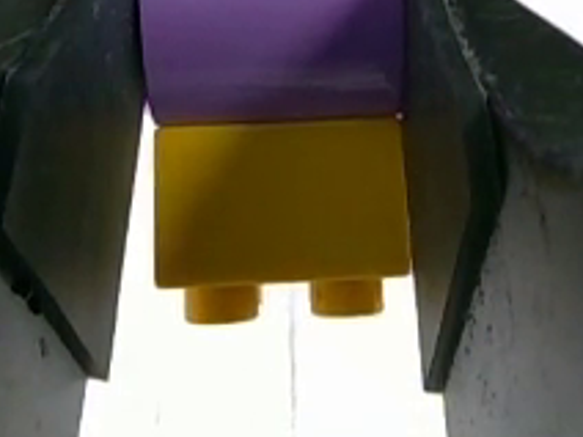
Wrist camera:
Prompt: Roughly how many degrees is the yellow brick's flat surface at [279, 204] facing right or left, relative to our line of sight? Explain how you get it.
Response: Normal (right, down, forward): [-0.02, 0.24, -0.97]
Result: 2 deg left.

